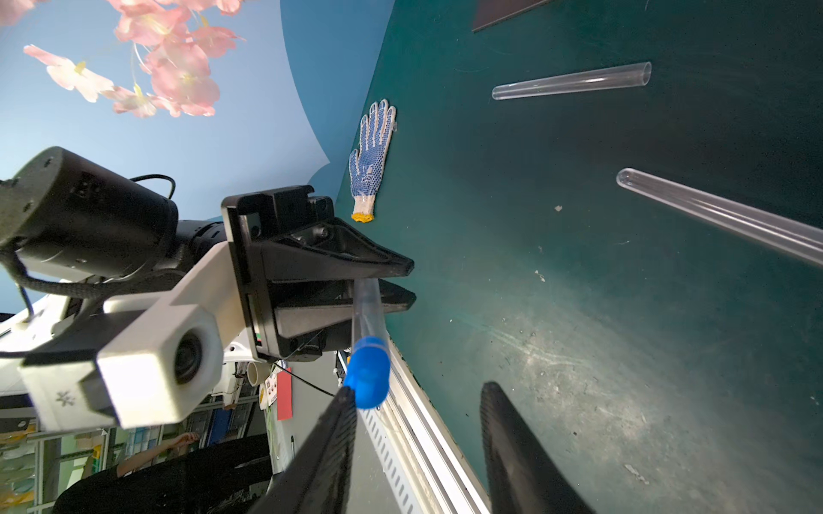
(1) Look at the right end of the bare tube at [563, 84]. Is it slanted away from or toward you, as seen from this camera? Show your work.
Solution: Ends: right [650, 73]; left [491, 93]
Axis, left to right (right, down, forward): x=0.57, y=0.31, z=-0.76
Result: Toward me
